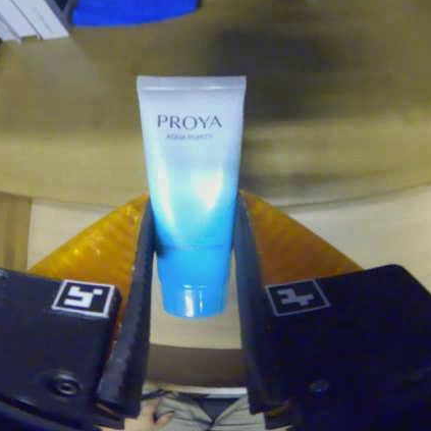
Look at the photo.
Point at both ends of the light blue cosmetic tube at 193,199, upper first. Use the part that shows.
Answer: 196,76 and 191,317
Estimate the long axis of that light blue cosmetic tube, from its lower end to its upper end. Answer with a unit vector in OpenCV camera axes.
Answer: (0.03, -0.85, -0.53)
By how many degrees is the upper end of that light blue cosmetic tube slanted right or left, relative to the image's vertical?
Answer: right by 1 degree
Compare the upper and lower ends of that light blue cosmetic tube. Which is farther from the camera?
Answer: the lower end
